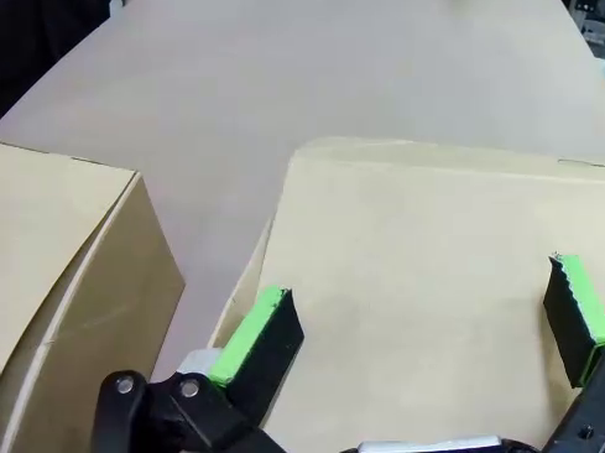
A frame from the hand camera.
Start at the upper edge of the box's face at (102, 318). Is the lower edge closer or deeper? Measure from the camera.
deeper
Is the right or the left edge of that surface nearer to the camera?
left
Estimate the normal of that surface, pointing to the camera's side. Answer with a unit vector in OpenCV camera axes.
(0.97, 0.15, -0.21)
